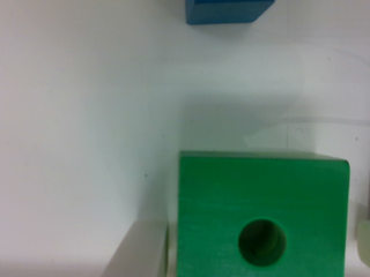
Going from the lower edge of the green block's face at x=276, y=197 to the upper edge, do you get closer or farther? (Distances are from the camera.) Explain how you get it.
Normal (right, down, forward): (0.01, 0.07, -1.00)
Result: Closer.
